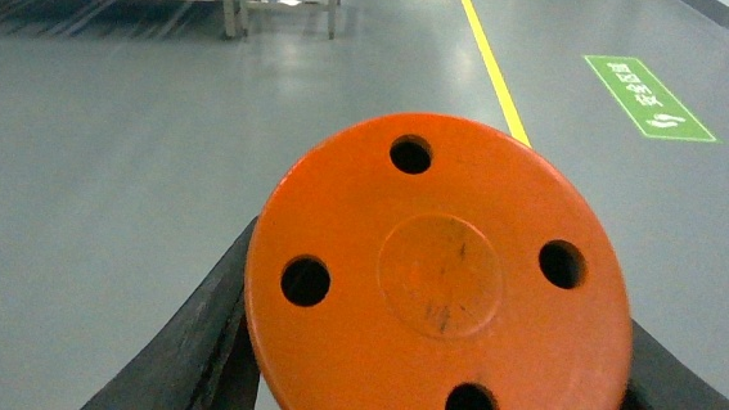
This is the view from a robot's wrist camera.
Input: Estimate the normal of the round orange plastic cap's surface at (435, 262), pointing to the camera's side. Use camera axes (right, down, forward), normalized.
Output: (0.02, -0.04, -1.00)
